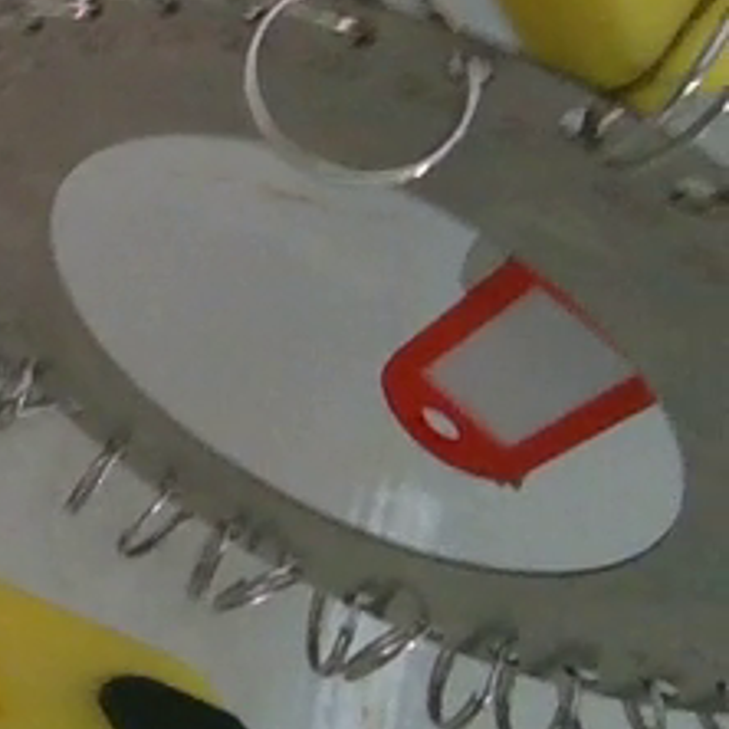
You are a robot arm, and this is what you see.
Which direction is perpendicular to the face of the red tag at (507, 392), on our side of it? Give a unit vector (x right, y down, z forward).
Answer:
x=-0.47, y=0.73, z=-0.51
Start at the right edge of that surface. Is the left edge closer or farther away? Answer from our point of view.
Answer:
Farther away.
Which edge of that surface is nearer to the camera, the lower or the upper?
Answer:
The upper edge.
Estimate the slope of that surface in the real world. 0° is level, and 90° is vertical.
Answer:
88 degrees.
